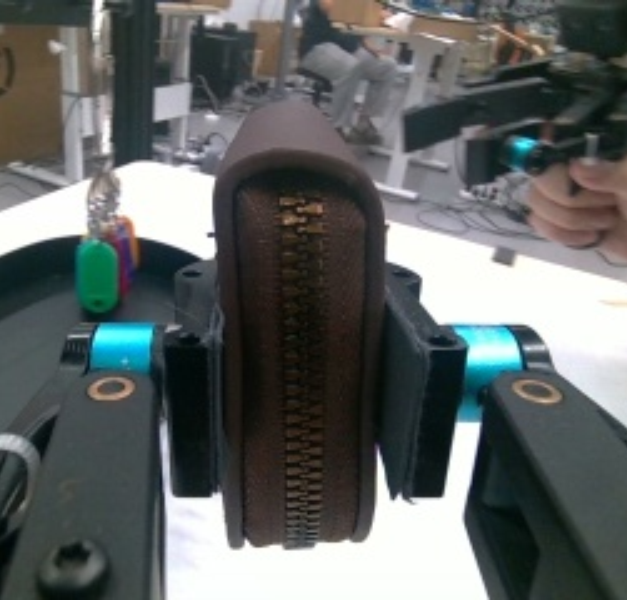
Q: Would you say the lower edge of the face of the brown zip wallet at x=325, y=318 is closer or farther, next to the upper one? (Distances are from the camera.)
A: Farther
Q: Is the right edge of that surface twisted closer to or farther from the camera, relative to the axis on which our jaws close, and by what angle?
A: Farther by 1 degree
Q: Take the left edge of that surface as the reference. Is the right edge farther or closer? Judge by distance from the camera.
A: Farther
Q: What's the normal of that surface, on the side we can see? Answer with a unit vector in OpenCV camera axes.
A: (0.13, 0.29, -0.95)
